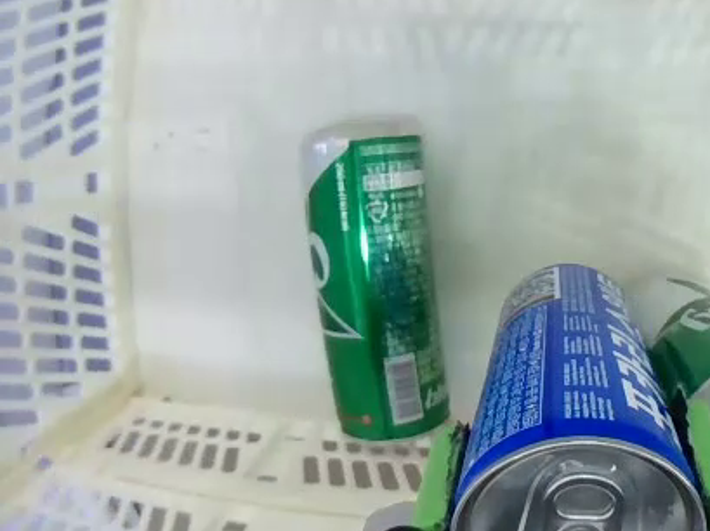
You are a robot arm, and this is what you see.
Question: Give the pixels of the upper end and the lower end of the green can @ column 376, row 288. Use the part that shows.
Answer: column 362, row 135 and column 397, row 440

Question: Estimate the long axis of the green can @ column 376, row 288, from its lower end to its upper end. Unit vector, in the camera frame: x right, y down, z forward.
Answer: x=-0.11, y=-0.98, z=-0.18

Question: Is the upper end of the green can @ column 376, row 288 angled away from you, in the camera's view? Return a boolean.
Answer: False

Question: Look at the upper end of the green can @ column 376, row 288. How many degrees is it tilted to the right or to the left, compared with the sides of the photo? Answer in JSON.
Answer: {"direction": "left", "degrees": 7}

